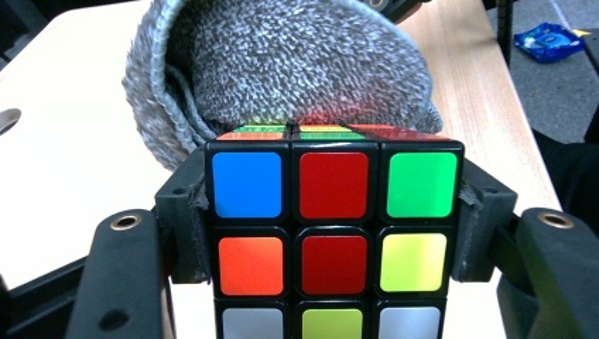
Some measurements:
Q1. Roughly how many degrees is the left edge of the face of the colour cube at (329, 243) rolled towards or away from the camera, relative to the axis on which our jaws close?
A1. 1° towards the camera.

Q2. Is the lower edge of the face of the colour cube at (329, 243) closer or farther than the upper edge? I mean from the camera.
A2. Farther.

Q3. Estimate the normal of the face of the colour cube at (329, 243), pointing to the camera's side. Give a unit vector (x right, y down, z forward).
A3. x=0.02, y=0.23, z=-0.97

